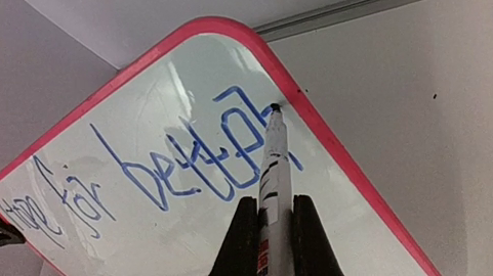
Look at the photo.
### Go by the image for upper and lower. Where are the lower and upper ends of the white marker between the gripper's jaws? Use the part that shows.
(276, 275) and (276, 103)

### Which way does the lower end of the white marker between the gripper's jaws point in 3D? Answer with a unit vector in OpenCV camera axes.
(-0.08, 0.47, -0.88)

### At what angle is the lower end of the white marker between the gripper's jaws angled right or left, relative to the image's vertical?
0°

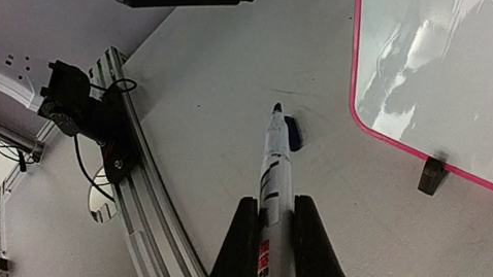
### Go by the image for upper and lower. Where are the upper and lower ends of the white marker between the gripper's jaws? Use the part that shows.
(279, 104) and (275, 276)

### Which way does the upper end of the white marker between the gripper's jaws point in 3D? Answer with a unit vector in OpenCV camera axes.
(0.09, -0.58, 0.81)

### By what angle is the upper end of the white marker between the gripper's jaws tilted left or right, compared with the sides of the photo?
Right by 1°

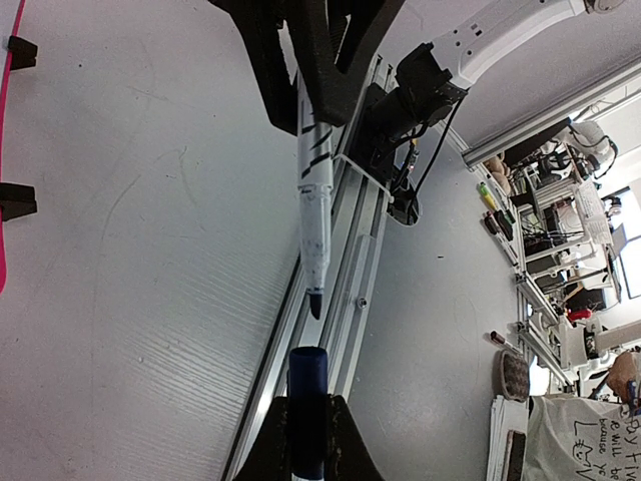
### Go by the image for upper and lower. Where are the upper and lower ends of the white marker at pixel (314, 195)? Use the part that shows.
(308, 72) and (319, 319)

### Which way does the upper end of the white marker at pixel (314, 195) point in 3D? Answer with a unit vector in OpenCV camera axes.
(-0.04, -1.00, 0.03)

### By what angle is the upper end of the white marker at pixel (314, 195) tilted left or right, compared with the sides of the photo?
Left by 3°

